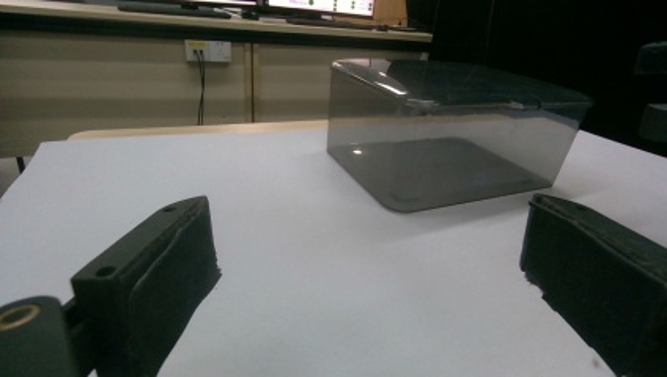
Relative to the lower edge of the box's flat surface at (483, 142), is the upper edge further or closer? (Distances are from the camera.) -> Closer.
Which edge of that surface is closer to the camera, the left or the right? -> The left edge.
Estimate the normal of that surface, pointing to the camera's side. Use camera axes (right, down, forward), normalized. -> (0.39, 0.47, -0.79)
